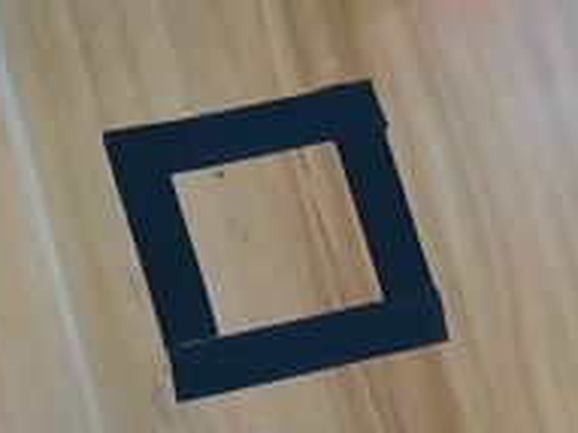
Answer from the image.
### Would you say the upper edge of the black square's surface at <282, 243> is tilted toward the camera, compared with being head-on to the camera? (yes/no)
No

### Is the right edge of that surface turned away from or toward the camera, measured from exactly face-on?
Away from the camera

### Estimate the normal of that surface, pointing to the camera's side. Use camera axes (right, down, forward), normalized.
[0.22, -0.36, -0.91]

